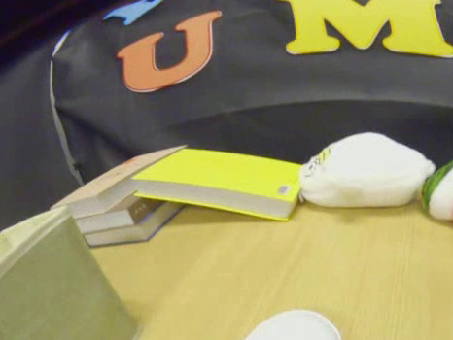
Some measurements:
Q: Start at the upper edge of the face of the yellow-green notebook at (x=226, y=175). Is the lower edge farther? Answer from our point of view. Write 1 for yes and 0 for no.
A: 0
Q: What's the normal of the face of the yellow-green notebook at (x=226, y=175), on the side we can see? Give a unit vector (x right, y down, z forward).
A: (0.04, -0.89, -0.45)
